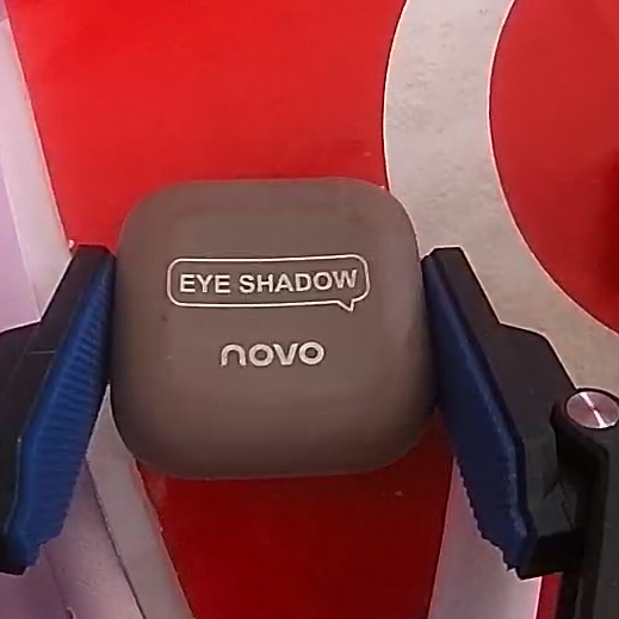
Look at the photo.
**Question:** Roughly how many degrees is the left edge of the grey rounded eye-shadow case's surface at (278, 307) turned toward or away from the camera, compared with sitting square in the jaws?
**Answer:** toward the camera by 2 deg

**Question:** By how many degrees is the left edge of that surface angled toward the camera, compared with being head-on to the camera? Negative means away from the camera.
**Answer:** 4

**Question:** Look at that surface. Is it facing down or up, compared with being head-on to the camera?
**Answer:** up

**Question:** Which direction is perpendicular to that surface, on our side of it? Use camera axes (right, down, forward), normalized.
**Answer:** x=0.10, y=-0.31, z=-0.95

